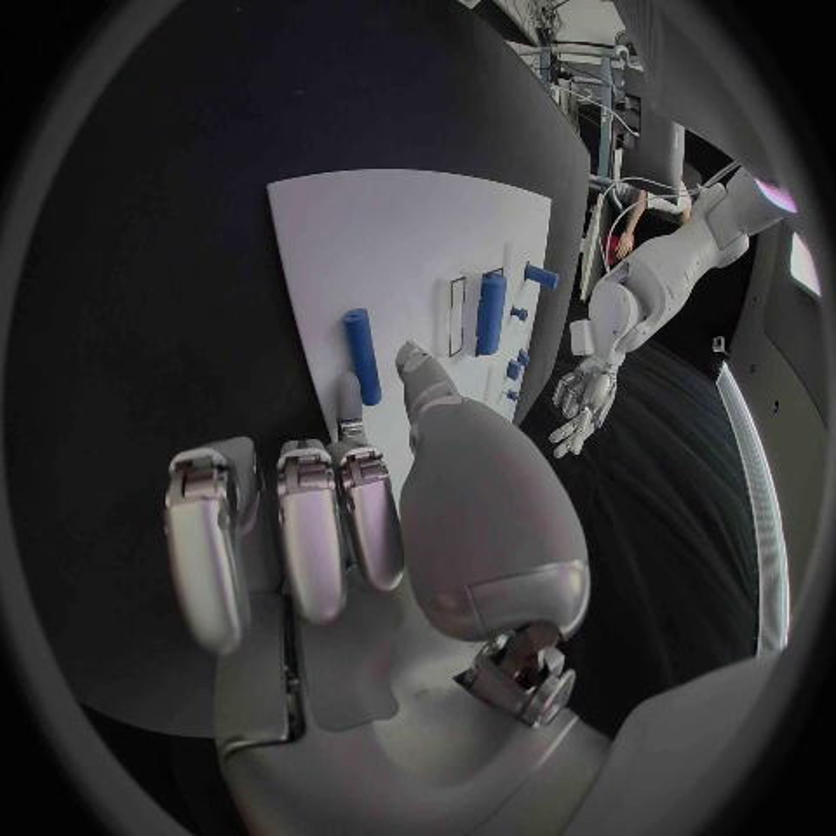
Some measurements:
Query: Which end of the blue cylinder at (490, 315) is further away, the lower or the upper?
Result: The lower end
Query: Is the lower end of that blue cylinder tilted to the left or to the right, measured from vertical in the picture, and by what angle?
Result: 6° to the left
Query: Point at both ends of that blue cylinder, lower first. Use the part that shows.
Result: (486, 356) and (494, 273)
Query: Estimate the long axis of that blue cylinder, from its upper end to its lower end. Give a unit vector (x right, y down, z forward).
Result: (0.04, 0.73, 0.69)
